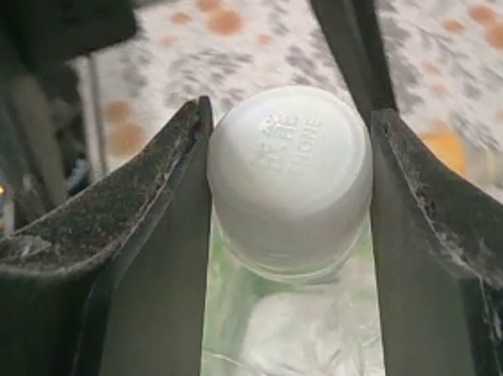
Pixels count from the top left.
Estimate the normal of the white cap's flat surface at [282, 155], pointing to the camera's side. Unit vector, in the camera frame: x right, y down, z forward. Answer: [-0.17, -0.54, -0.82]
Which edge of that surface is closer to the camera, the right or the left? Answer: right
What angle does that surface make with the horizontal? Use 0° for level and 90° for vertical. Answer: 3 degrees
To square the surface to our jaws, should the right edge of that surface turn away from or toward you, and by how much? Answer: turn it away from me by 6 degrees
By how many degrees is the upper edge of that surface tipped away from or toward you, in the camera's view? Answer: away by 36 degrees
